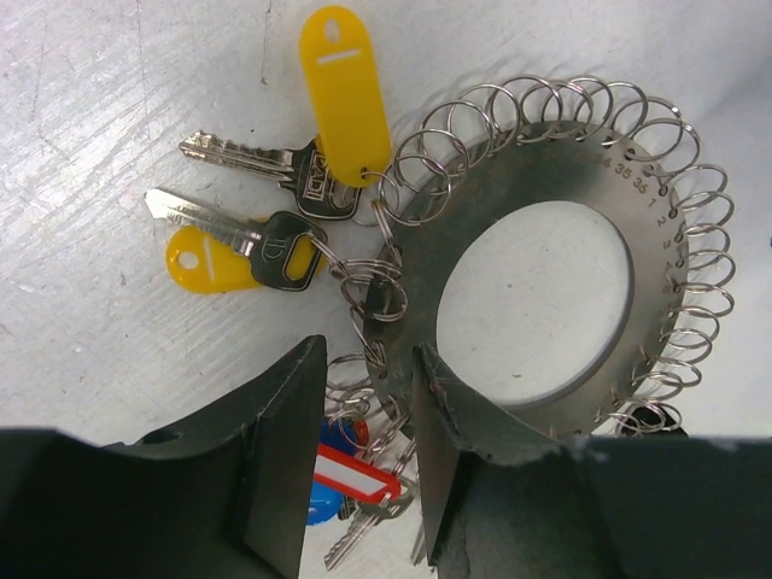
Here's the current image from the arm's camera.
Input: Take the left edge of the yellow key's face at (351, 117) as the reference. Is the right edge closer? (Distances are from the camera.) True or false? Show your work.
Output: Normal (right, down, forward): x=0.38, y=0.35, z=-0.85
Result: false
